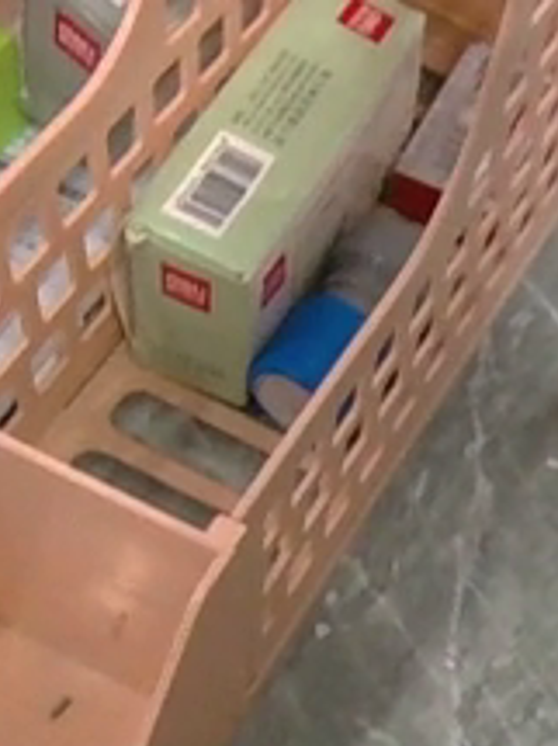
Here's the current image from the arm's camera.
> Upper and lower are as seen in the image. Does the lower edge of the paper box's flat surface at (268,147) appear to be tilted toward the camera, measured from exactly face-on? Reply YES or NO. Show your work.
Normal (right, down, forward): (0.06, -0.58, -0.81)
Result: YES
